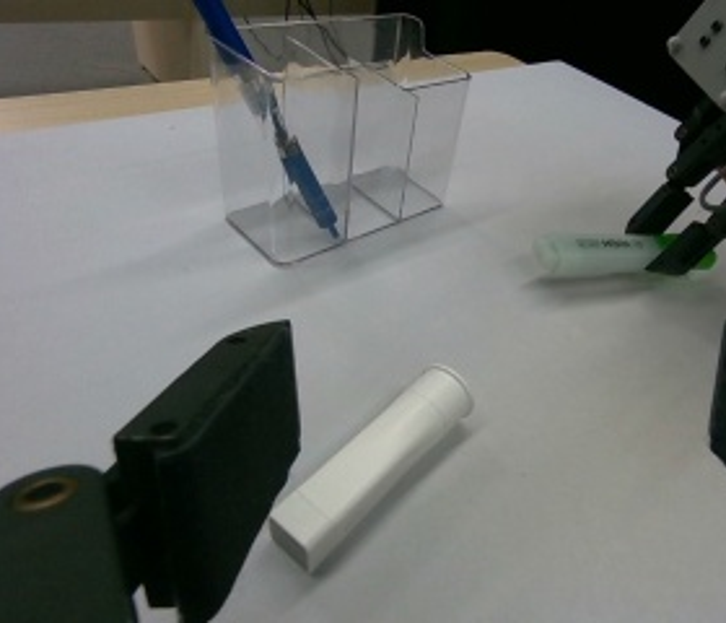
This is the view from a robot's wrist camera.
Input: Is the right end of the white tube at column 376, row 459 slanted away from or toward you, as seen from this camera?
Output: away
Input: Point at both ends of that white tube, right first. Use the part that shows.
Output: column 459, row 377 and column 284, row 550
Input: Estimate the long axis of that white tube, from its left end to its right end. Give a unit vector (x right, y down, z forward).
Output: x=0.68, y=-0.50, z=0.53
